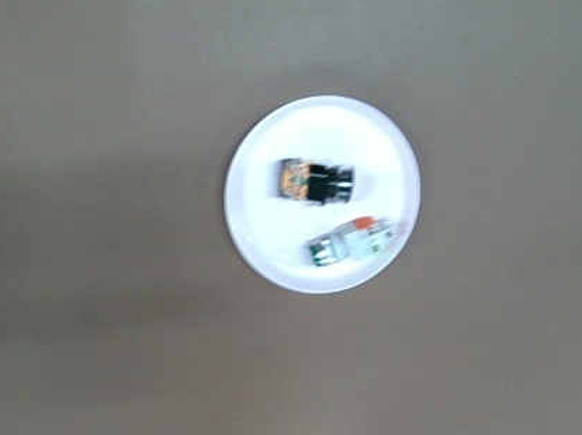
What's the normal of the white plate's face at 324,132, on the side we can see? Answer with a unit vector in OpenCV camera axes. (0.09, 0.22, -0.97)
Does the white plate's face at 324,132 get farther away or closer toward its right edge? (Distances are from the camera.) Farther away.
